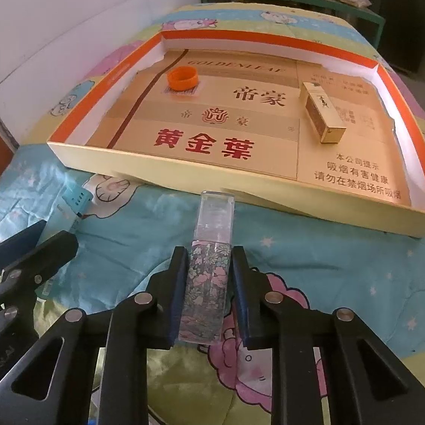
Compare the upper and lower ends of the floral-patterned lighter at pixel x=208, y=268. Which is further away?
the upper end

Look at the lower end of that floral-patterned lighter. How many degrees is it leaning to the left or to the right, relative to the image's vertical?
to the left by 7°

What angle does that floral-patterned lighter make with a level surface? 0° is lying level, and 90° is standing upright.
0°

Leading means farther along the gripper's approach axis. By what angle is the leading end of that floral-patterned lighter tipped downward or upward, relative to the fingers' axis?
upward by 44°

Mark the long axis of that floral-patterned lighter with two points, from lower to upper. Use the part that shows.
x=198, y=343 and x=217, y=192

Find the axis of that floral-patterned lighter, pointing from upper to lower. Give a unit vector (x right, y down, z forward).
x=-0.11, y=0.89, z=-0.45

